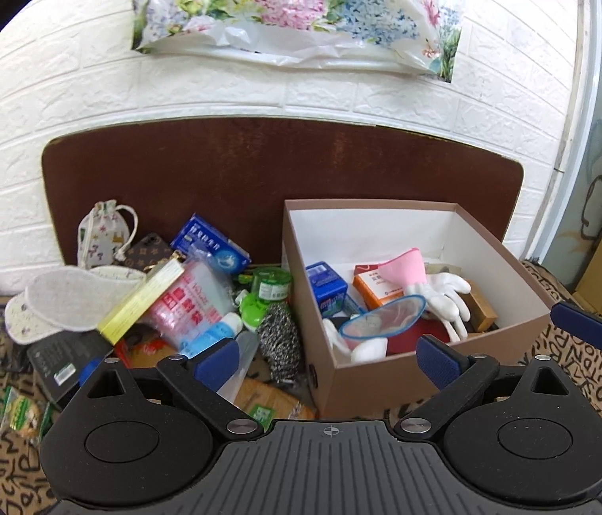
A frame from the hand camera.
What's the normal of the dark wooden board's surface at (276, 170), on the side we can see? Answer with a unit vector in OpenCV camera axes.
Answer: (0.19, 0.51, -0.84)
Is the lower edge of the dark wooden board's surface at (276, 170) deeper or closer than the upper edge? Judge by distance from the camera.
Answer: deeper
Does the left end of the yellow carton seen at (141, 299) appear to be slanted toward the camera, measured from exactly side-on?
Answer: yes
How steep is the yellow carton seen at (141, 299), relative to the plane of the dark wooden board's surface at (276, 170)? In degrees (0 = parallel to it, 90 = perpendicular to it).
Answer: 47°
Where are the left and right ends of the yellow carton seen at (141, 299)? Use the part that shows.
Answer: (103, 338) and (181, 261)
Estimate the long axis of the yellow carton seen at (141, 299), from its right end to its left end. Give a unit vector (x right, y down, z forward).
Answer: (-0.50, 0.59, -0.64)
